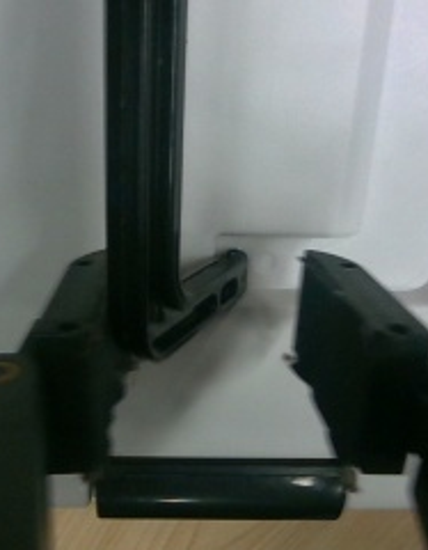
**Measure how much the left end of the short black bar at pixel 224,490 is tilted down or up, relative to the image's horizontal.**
0°.

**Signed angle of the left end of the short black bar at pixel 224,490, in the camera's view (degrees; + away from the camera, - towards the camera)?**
-5

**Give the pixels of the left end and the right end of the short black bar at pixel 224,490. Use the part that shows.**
100,491 and 355,489

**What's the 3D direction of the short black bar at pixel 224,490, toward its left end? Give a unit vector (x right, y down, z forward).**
(-1.00, 0.01, -0.08)

